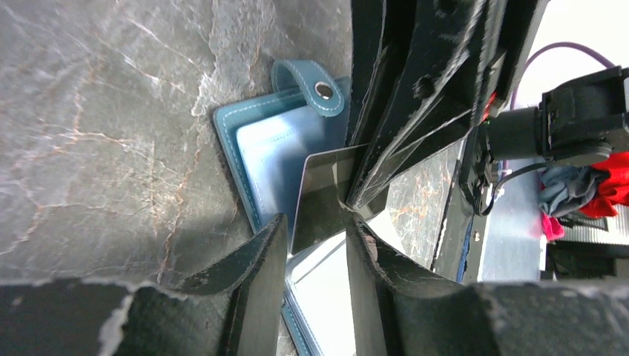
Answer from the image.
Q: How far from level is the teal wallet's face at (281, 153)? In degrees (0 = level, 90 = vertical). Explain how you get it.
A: Normal (right, down, forward): x=0.70, y=0.03, z=-0.71
Up: x=0.72, y=-0.05, z=-0.69
Result: 5 deg
